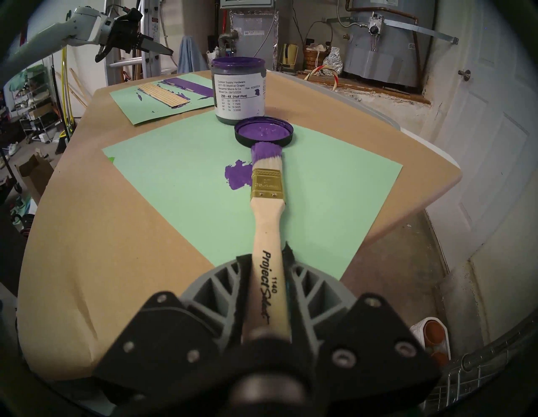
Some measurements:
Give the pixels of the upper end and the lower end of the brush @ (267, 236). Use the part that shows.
(266, 142) and (269, 340)
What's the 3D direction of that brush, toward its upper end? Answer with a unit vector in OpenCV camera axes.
(-0.02, -0.71, 0.71)
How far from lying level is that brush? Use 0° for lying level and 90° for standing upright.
0°.
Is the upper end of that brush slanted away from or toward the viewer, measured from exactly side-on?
Away.
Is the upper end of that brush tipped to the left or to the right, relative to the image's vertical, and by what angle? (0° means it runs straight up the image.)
Left by 1°.
